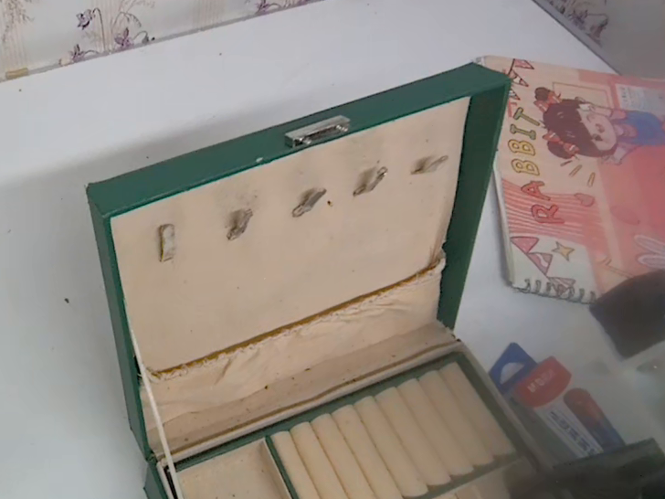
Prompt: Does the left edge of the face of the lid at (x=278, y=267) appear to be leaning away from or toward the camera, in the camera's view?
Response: Toward.

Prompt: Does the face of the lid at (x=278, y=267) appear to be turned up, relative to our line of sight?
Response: No.

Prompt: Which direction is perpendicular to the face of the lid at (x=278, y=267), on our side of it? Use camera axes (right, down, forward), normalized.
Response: [0.61, 0.49, -0.62]

